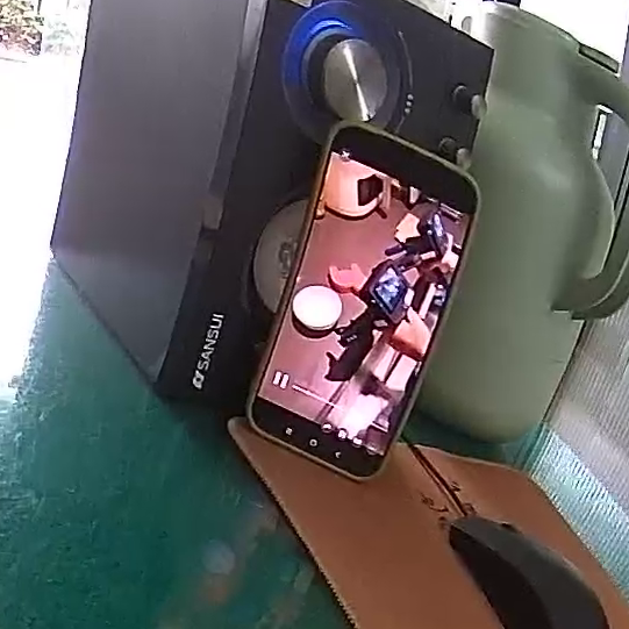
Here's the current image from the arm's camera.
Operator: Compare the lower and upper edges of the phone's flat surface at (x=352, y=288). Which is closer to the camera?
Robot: Upper.
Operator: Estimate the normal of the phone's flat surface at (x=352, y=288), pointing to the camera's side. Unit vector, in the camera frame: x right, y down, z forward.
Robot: (0.04, 0.22, -0.97)
